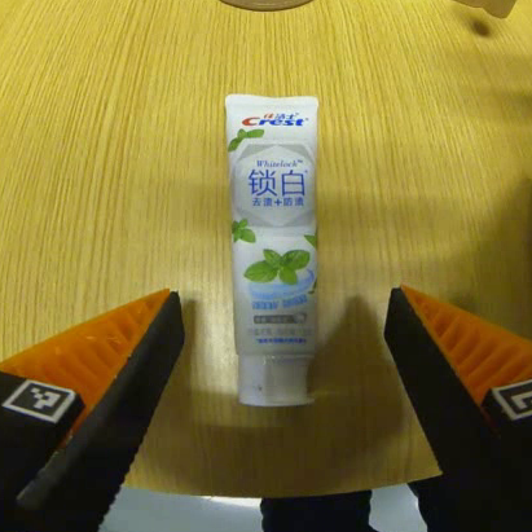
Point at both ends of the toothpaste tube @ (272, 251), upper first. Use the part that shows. (269, 93) and (279, 407)
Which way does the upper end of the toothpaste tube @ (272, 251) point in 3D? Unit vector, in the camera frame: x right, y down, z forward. [-0.02, -0.98, 0.17]
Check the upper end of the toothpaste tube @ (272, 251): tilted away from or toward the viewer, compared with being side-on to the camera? away
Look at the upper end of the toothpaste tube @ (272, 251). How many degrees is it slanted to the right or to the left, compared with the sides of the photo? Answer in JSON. {"direction": "left", "degrees": 2}
